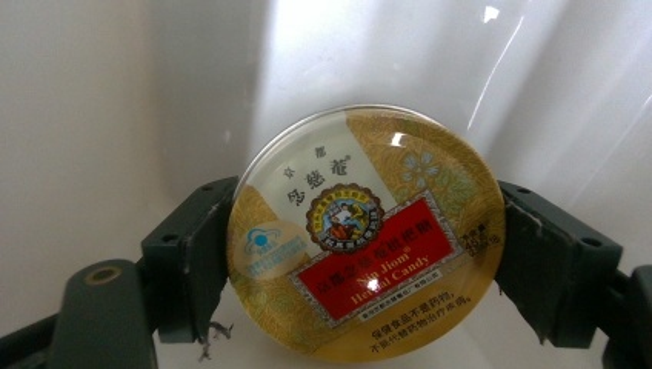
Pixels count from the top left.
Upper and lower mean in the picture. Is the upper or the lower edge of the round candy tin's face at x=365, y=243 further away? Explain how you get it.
Normal (right, down, forward): (0.05, 0.27, -0.96)
Result: lower
